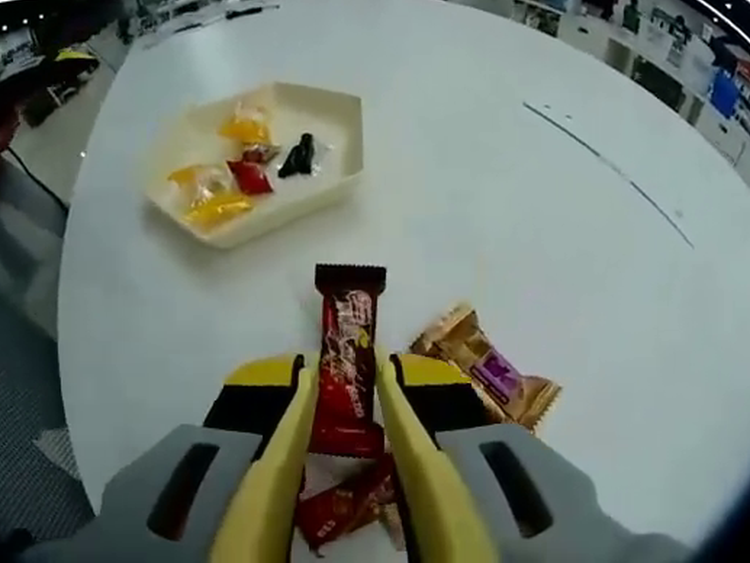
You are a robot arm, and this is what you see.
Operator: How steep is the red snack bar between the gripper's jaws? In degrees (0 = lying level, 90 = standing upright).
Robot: 4 degrees
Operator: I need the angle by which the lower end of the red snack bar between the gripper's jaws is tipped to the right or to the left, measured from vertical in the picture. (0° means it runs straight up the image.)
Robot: left by 2 degrees
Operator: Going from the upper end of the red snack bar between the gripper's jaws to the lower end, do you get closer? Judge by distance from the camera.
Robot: yep
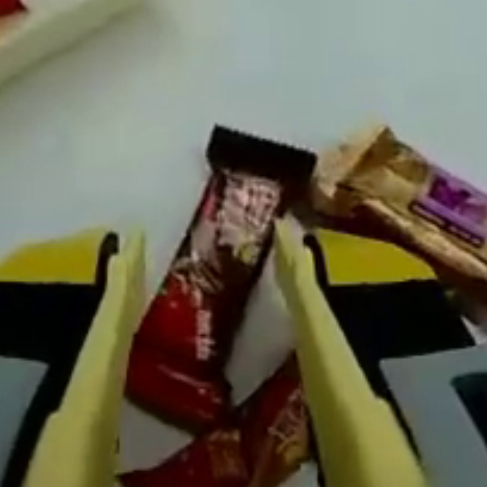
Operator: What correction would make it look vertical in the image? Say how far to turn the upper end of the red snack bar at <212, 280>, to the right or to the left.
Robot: turn it left by 21 degrees
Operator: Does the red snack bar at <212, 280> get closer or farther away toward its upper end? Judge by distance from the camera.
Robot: farther away
